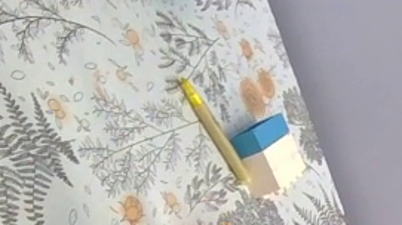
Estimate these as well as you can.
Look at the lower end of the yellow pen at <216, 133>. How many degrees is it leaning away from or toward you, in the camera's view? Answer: Away by 9 degrees
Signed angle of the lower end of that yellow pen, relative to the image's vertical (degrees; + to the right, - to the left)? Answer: 32
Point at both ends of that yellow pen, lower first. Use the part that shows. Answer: <248, 184> and <182, 79>
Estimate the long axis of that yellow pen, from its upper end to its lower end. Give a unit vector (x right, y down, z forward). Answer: [0.53, 0.84, 0.12]
